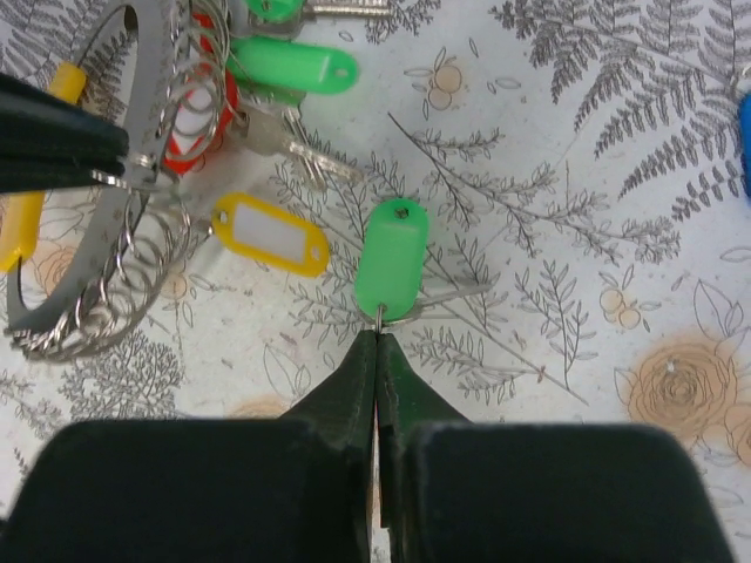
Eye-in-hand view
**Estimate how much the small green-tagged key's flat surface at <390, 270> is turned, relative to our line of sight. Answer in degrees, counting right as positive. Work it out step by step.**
Normal (right, down, forward): (-0.15, -0.18, -0.97)
Result: -7

